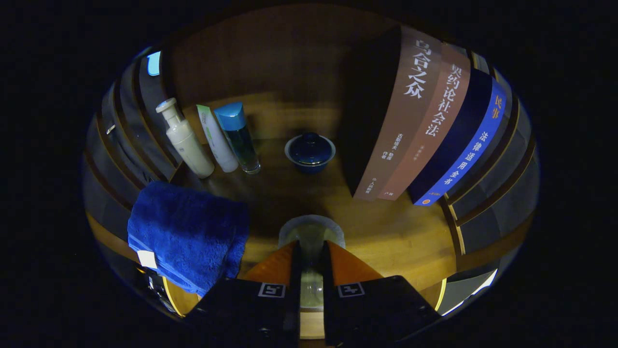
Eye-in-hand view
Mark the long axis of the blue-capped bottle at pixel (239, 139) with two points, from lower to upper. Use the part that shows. (254, 173) and (226, 104)
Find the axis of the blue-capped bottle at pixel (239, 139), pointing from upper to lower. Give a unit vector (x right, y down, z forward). (-0.01, 0.59, 0.81)
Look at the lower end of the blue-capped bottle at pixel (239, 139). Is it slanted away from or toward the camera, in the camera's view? Away.
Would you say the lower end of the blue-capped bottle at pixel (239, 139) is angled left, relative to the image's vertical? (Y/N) N
